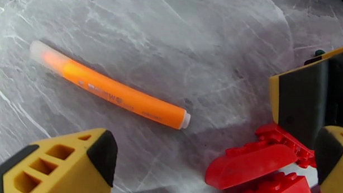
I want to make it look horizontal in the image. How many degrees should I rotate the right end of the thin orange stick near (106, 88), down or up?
turn it up by 26°
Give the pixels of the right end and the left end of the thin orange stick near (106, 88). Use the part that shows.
(189, 123) and (30, 45)
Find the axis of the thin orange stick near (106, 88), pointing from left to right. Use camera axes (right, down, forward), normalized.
(0.93, 0.36, 0.07)
